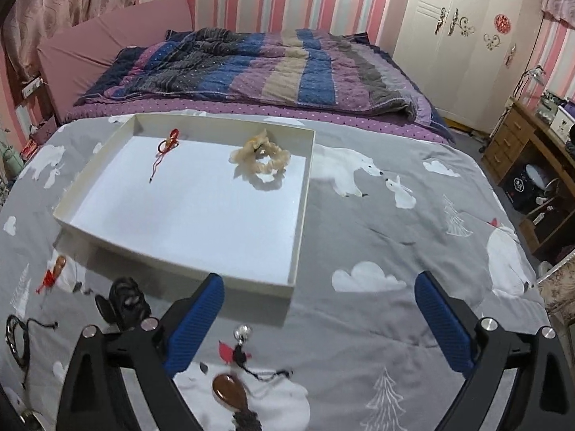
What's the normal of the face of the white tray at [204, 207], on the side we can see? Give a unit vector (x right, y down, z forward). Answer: [0.07, -0.60, -0.80]
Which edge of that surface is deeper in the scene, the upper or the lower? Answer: Upper.
